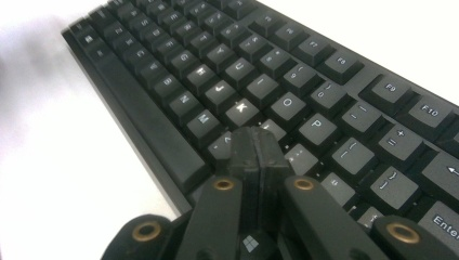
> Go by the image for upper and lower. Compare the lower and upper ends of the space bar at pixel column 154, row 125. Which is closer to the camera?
Lower.
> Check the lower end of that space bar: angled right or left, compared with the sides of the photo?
Right.
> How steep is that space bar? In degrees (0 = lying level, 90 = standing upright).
1 degree.
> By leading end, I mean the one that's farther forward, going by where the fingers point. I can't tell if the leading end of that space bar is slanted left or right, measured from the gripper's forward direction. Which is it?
Left.
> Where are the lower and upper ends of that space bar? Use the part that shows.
column 199, row 183 and column 103, row 59
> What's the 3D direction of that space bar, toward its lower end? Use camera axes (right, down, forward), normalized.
x=0.62, y=0.61, z=-0.48
